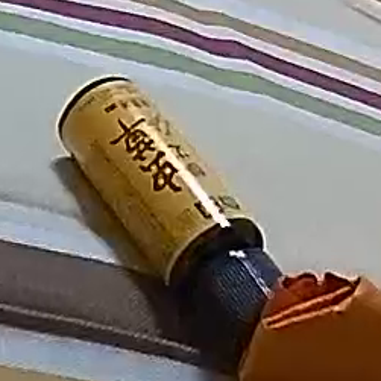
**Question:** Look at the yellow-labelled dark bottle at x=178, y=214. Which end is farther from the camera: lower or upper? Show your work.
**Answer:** Ends: upper x=85, y=86; lower x=263, y=347
Axis, lower to upper (right, down, forward): (-0.51, -0.69, 0.51)
Result: Upper.

